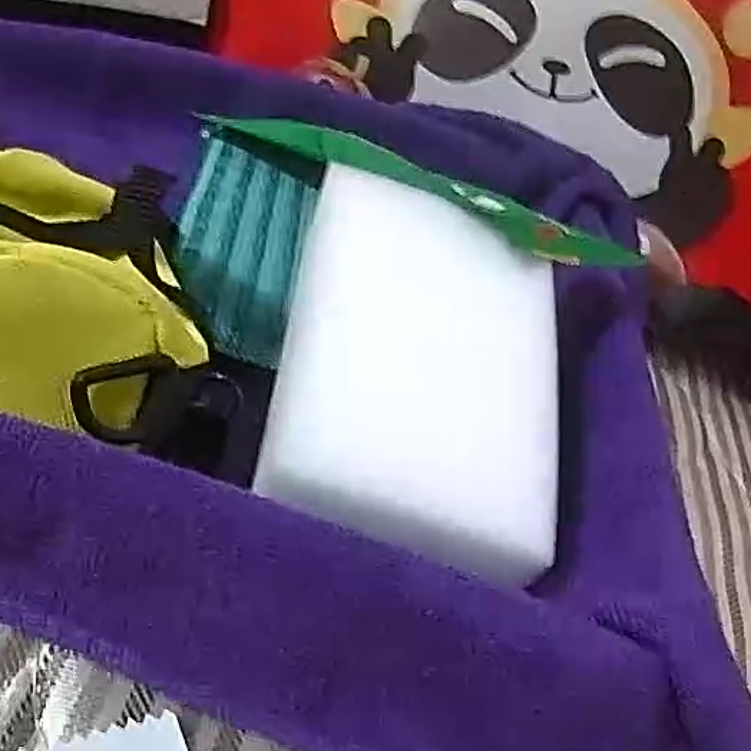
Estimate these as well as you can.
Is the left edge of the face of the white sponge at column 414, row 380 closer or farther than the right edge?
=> closer
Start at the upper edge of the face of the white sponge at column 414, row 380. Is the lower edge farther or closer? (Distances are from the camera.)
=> closer
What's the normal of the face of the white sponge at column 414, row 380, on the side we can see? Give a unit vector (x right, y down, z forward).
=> [0.29, -0.58, -0.76]
